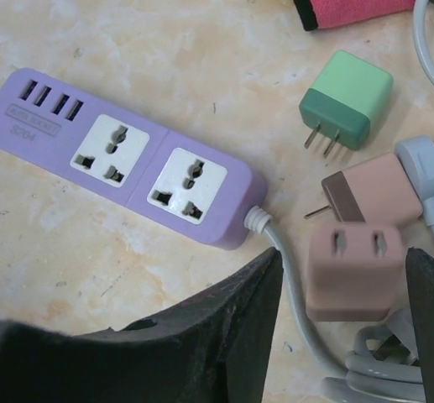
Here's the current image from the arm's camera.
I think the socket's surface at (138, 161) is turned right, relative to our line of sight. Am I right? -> No.
